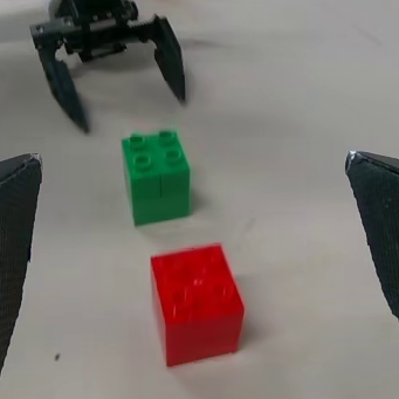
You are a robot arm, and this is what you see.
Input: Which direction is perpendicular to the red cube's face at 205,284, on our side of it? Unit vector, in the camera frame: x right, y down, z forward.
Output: x=-0.04, y=-0.63, z=-0.78
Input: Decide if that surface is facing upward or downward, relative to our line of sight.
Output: up
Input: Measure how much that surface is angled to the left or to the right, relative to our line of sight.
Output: left by 2°
